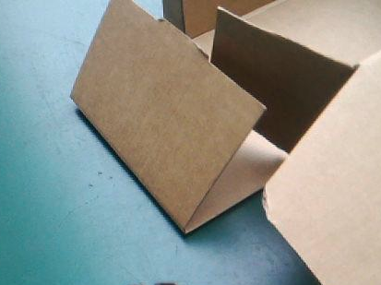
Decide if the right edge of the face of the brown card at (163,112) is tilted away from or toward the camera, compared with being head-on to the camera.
toward
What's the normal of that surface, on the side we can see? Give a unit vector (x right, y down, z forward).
(-0.66, -0.03, -0.75)
